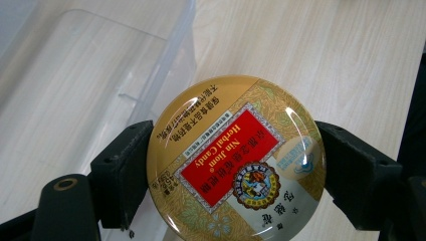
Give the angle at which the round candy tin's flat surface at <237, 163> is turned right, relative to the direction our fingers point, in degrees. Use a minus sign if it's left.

0

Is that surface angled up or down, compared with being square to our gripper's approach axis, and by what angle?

24 degrees up

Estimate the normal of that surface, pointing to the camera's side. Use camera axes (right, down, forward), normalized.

(0.00, -0.12, -0.99)

